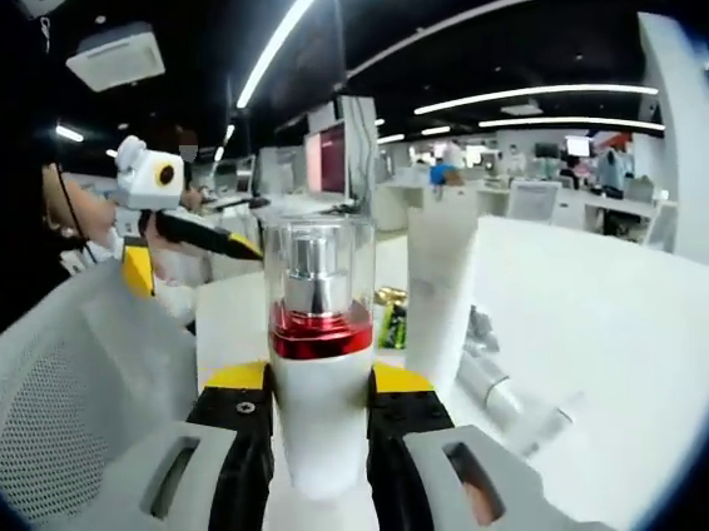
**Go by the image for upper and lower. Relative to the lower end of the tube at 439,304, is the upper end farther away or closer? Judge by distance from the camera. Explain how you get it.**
Ends: upper 441,208; lower 427,399
Axis, lower to upper (right, down, forward): [-0.06, -0.96, -0.27]
Result: closer

